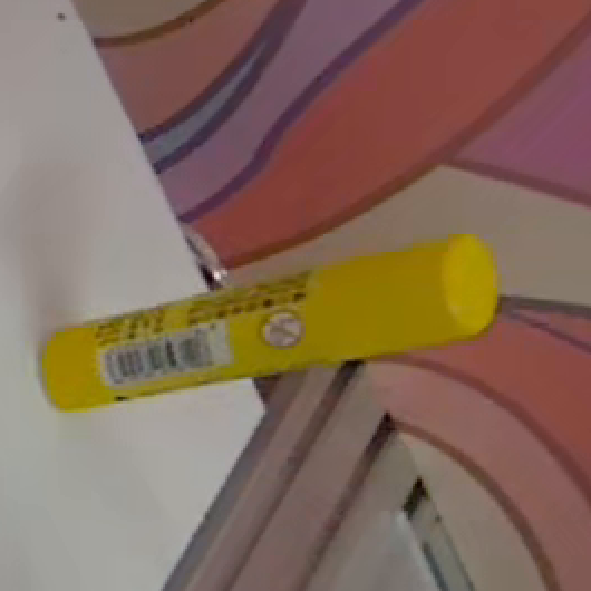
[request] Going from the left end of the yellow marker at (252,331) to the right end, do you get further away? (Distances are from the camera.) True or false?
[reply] False.
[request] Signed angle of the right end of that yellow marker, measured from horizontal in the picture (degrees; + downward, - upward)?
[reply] -12
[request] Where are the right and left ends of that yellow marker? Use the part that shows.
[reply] (496,280) and (43,375)
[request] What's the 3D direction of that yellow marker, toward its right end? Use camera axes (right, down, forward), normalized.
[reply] x=0.91, y=-0.17, z=-0.37
